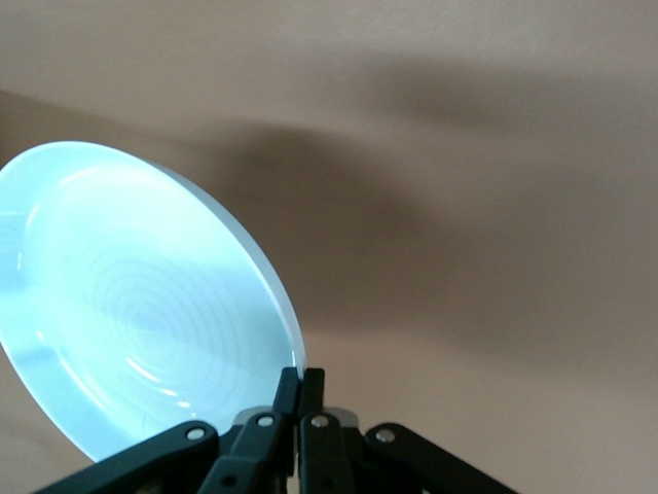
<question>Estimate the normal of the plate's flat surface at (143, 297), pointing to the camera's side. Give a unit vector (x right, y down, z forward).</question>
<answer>x=-0.23, y=0.34, z=-0.91</answer>
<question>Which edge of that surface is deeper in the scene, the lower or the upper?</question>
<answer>the lower edge</answer>
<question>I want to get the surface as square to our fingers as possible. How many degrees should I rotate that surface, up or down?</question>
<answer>turn it 14 deg up</answer>
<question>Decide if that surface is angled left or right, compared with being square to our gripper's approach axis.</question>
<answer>left</answer>
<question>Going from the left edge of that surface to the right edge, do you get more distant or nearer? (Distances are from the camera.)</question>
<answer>nearer</answer>
